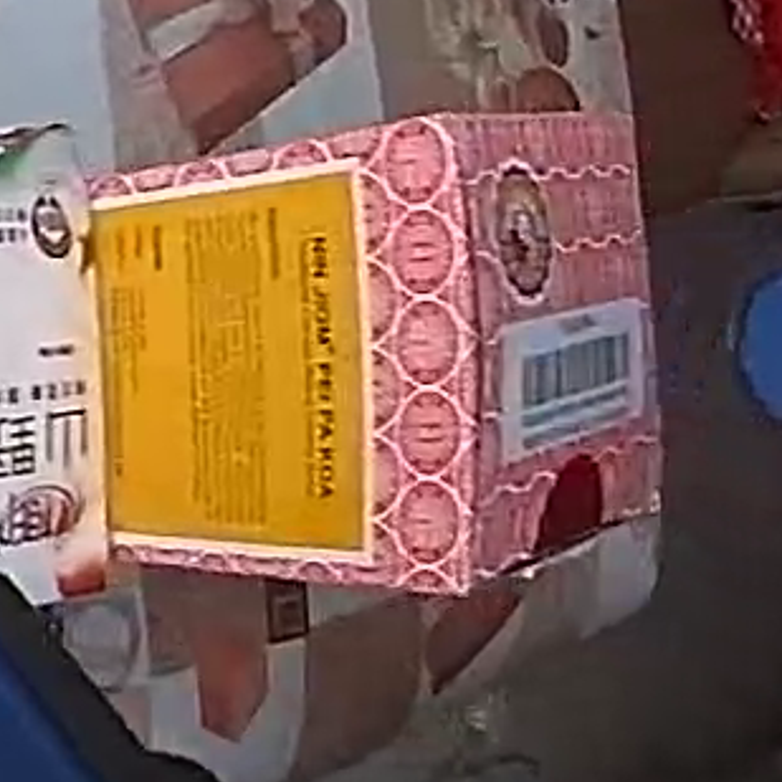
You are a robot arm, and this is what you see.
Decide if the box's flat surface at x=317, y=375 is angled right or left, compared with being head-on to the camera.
left
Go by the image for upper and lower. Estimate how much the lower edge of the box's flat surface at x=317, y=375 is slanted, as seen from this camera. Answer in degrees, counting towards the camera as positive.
-5
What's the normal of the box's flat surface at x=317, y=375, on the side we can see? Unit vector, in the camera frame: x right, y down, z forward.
x=-0.54, y=0.08, z=-0.84
